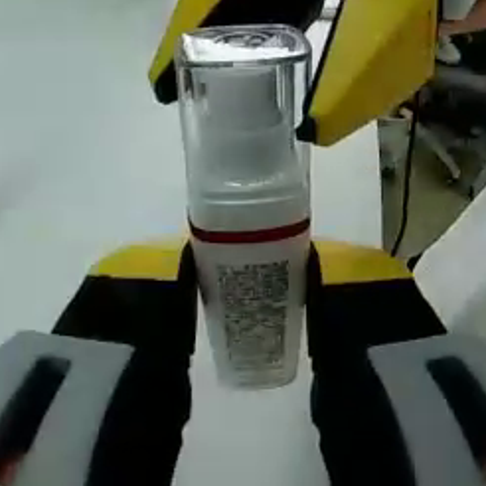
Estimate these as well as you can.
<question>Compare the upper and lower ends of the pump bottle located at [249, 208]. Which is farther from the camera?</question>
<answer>Lower.</answer>
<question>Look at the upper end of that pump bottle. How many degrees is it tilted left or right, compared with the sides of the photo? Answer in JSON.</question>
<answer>{"direction": "left", "degrees": 3}</answer>
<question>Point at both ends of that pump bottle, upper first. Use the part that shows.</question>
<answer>[240, 25] and [258, 387]</answer>
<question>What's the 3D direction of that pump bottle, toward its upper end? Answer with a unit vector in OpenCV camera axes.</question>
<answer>[-0.05, -0.83, -0.56]</answer>
